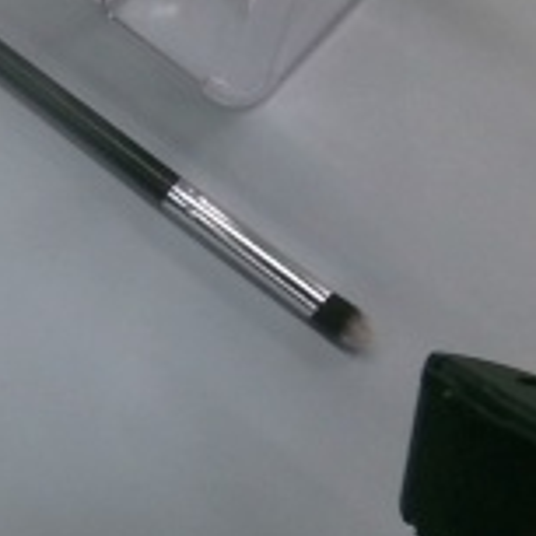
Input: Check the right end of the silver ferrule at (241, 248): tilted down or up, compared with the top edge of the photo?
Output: down
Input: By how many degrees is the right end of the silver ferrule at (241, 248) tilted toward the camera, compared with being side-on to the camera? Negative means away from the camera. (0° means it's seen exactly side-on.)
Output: 6
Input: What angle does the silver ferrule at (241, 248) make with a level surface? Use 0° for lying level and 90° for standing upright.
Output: 1 degree
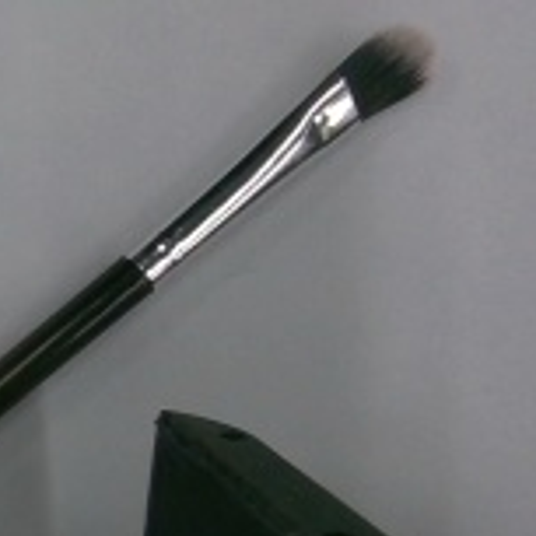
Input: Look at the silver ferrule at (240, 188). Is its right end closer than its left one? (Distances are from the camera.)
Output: no
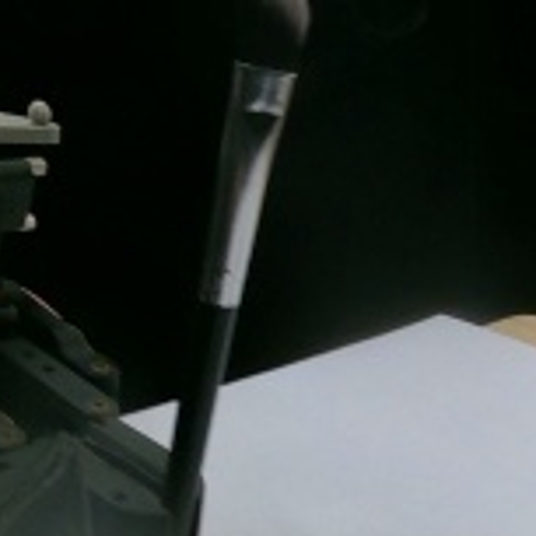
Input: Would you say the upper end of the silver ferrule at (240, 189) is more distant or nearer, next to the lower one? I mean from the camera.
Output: nearer
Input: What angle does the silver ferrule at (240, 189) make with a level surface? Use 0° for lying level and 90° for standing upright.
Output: 71 degrees
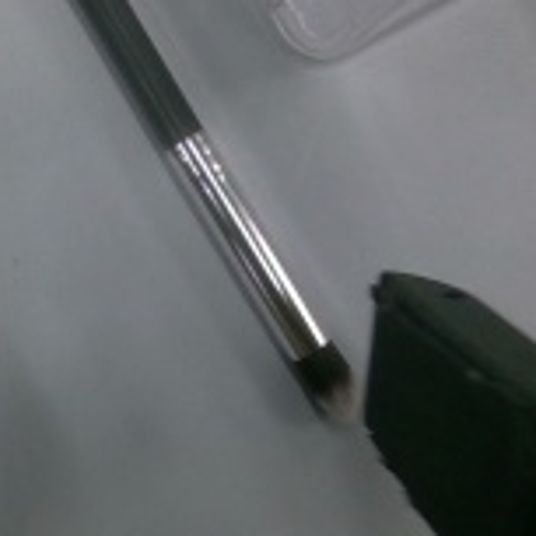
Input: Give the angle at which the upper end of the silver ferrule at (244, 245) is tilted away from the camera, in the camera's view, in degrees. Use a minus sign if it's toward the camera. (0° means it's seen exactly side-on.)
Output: -2
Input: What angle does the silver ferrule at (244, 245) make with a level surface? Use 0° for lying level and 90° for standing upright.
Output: 2 degrees
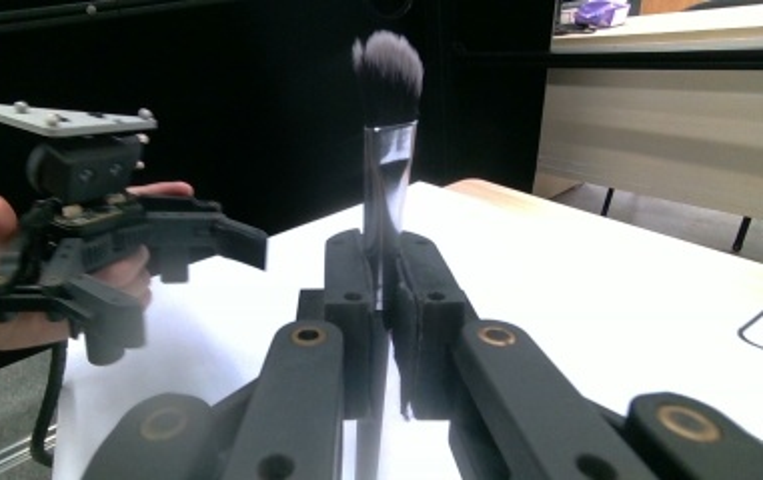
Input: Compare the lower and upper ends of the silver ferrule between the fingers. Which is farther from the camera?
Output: the lower end
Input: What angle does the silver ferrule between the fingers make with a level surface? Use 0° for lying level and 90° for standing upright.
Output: 78 degrees
